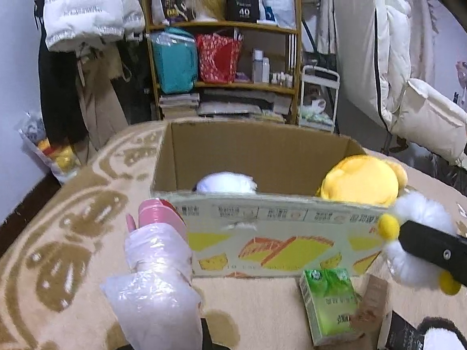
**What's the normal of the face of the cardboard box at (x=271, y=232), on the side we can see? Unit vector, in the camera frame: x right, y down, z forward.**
x=0.11, y=0.58, z=-0.81

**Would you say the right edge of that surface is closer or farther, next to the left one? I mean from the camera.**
farther

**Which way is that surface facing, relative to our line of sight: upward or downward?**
down

